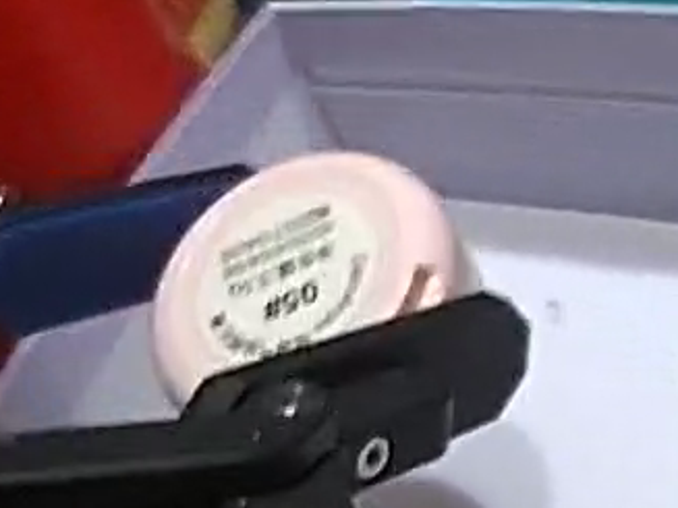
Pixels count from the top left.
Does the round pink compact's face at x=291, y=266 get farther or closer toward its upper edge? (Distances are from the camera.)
farther
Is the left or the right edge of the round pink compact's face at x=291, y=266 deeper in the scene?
left
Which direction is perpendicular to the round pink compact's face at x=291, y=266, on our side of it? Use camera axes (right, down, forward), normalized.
x=-0.39, y=-0.59, z=-0.71
